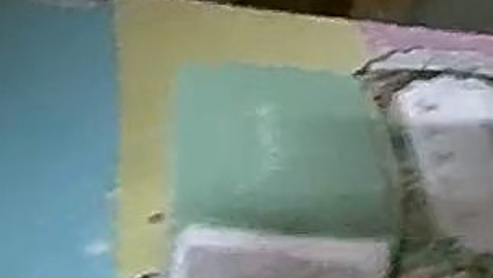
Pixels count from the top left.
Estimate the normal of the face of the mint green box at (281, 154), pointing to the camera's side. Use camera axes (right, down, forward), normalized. (0.11, -0.81, -0.58)
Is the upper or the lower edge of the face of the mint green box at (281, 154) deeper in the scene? upper
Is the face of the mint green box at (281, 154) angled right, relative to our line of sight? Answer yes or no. yes
